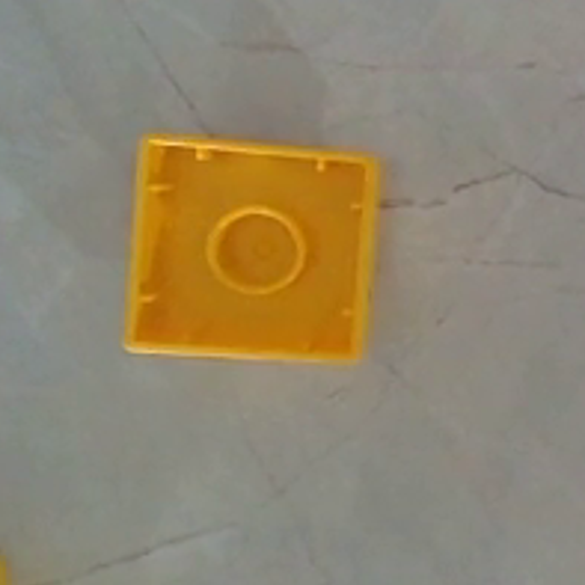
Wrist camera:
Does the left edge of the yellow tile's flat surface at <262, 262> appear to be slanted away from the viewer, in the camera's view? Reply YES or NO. YES
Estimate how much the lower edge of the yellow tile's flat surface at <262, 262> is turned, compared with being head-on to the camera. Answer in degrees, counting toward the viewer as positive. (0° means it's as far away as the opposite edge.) -5
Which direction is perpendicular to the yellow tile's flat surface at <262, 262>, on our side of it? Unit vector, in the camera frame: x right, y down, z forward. (-0.20, 0.11, -0.97)
